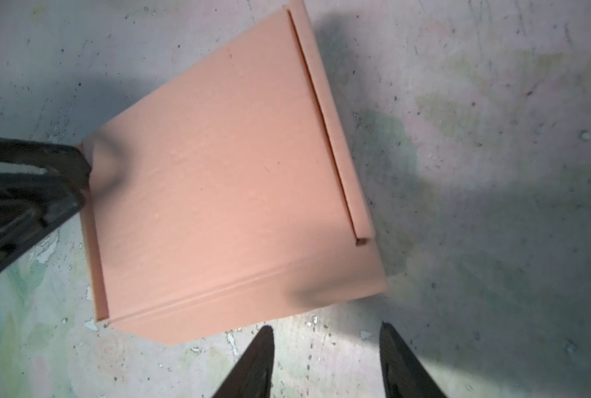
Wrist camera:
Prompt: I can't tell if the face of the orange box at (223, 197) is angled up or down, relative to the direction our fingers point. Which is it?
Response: up

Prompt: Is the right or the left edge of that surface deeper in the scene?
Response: left

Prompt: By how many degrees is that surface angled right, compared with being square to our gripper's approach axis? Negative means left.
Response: -19

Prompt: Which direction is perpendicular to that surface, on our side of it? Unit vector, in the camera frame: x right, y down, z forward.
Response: [-0.39, -0.10, -0.91]

